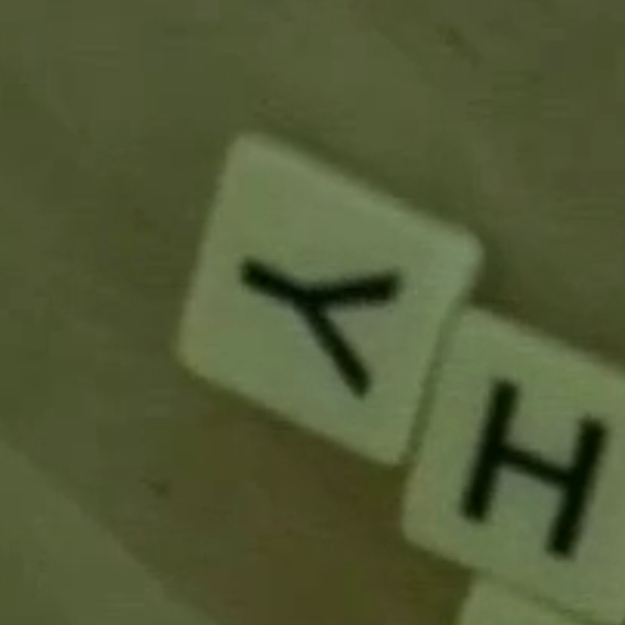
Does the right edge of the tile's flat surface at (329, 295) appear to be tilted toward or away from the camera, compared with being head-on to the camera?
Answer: Toward
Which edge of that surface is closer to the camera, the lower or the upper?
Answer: Upper
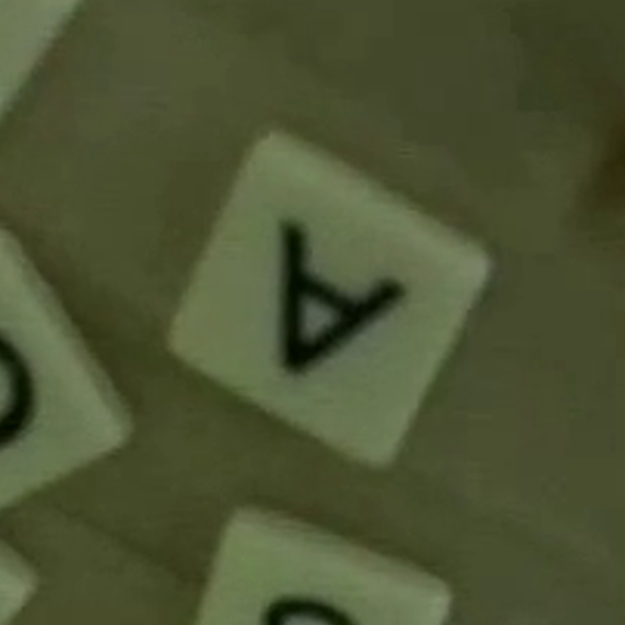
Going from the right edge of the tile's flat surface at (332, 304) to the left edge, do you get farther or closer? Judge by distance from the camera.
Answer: Farther
